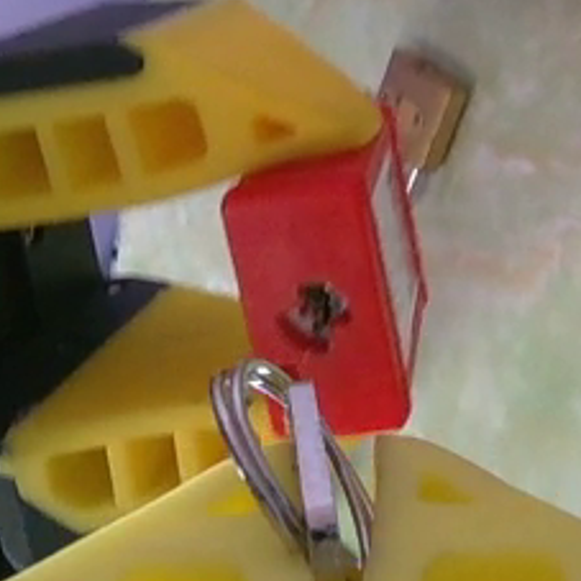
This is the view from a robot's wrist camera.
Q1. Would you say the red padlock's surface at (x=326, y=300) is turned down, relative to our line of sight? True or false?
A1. True

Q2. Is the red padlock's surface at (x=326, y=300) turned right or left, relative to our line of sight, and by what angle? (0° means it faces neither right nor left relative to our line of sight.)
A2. Left by 12°

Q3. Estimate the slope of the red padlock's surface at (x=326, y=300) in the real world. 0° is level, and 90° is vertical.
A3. 49°

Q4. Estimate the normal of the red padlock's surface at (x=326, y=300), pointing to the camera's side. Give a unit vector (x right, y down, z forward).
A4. [-0.22, 0.41, -0.88]

